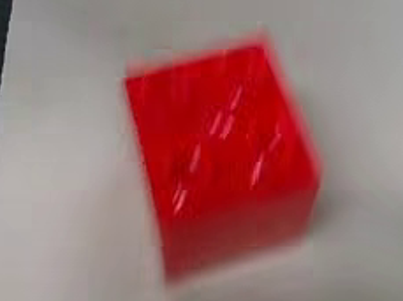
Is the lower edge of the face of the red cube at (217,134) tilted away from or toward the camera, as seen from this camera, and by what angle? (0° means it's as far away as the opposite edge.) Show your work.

Normal (right, down, forward): x=0.05, y=-0.35, z=-0.94
Result: toward by 22°

